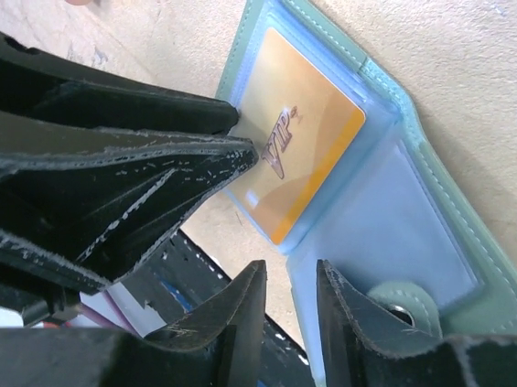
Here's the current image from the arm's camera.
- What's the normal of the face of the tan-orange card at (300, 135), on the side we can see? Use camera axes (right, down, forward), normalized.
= [-0.67, 0.27, -0.69]
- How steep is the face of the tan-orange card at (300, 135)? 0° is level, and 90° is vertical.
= 2°.
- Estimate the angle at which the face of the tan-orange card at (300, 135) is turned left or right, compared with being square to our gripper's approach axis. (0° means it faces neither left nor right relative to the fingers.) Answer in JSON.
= {"direction": "left", "degrees": 40}
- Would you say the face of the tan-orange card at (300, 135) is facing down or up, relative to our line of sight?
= Down.
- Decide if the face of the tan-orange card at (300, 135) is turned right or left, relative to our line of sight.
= Left.
